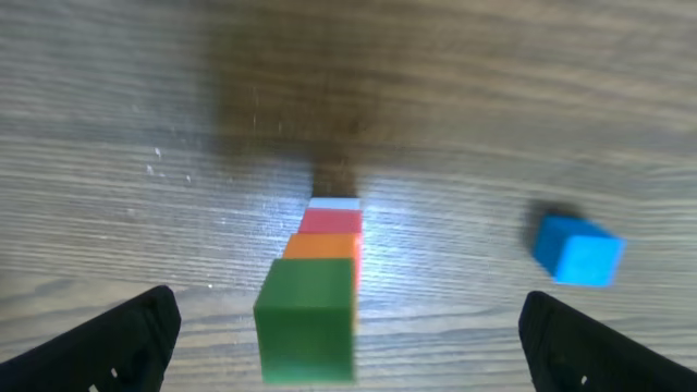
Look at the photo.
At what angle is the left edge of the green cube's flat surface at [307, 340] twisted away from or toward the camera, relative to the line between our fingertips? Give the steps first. Normal (right, down, forward): [-0.02, 0.21, -0.98]
Line between the fingertips: [1.00, 0.02, 0.00]
Result: 0°
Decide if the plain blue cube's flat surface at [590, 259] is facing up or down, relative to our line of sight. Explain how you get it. Normal (right, down, forward): [-0.05, 0.27, -0.96]
Result: down
